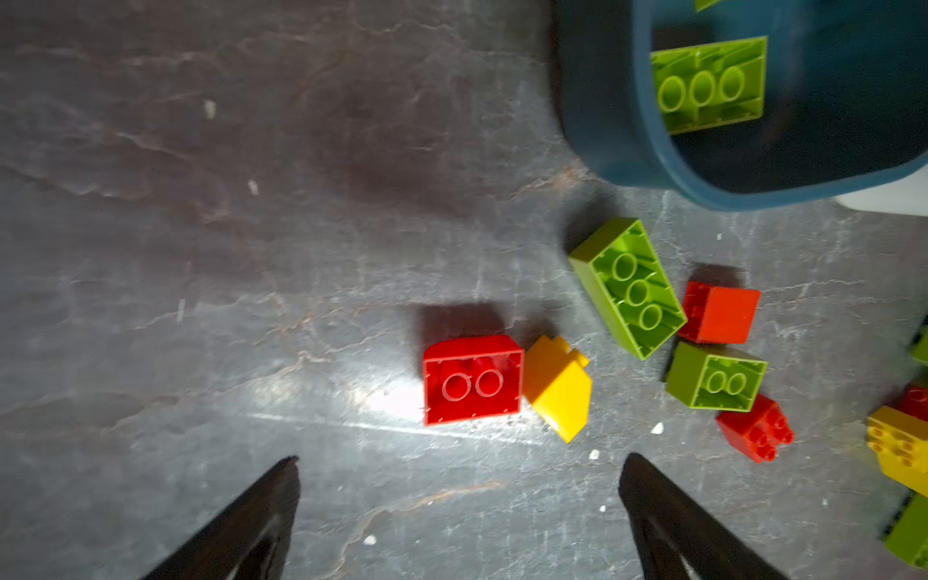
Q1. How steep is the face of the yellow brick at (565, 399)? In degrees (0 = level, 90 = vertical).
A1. 1°.

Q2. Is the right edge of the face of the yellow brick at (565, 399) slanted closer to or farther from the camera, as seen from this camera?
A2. Farther from the camera.

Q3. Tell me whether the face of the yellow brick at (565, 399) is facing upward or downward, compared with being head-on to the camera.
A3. Downward.

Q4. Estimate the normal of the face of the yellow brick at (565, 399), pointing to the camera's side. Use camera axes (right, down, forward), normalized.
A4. x=0.26, y=0.23, z=-0.94

